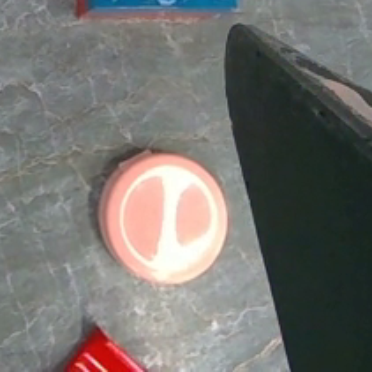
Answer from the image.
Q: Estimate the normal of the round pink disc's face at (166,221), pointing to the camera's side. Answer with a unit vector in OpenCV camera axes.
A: (0.33, 0.07, -0.94)
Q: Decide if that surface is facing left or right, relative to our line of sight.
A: right
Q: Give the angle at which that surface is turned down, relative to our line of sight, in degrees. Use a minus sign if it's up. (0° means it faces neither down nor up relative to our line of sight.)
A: 7
